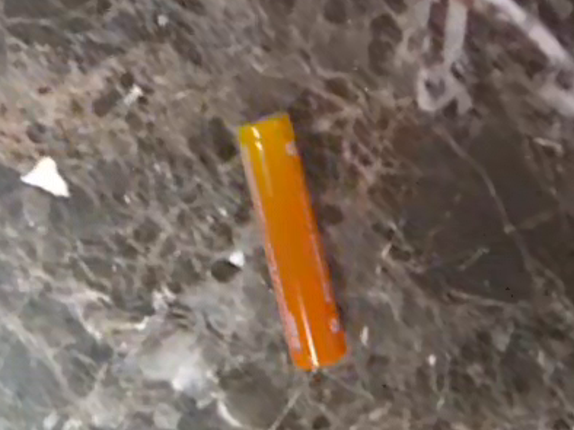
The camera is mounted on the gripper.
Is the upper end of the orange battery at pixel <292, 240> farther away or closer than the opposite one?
Closer.
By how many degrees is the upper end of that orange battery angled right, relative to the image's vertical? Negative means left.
-13
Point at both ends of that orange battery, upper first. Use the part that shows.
<263, 117> and <323, 368>
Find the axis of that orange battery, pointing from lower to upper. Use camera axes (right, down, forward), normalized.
(-0.23, -0.95, -0.22)
